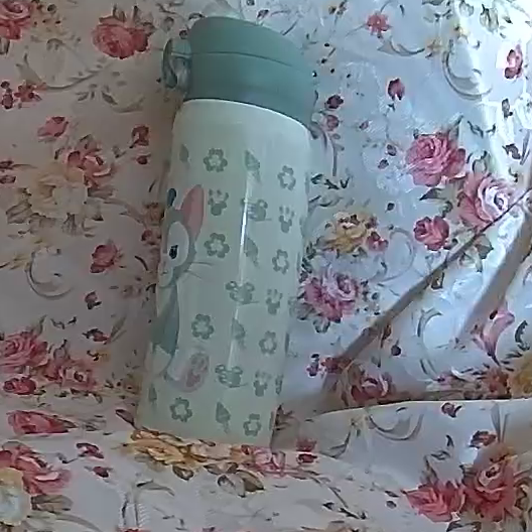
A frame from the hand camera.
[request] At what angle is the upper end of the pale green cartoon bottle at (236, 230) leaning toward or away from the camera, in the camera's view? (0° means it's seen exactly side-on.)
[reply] 6 deg away from the camera
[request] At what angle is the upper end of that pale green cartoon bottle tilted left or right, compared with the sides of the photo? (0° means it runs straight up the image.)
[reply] 4 deg right
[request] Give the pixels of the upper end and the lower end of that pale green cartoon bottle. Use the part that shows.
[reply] (241, 17) and (208, 445)
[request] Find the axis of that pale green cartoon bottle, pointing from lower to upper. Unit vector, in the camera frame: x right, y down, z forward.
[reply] (0.15, -0.99, 0.06)
